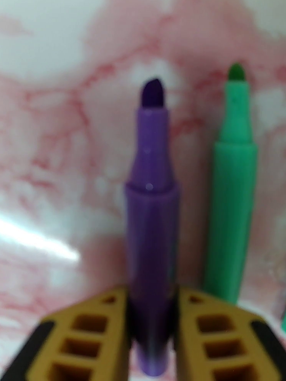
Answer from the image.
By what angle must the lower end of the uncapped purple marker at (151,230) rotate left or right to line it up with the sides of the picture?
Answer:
turn it 1° right
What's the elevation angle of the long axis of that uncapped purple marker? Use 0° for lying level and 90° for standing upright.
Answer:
3°
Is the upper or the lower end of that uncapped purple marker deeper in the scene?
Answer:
the lower end
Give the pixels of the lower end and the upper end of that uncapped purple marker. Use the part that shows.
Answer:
(150,375) and (153,78)
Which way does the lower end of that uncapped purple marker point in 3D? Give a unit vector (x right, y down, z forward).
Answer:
x=0.00, y=0.94, z=0.33
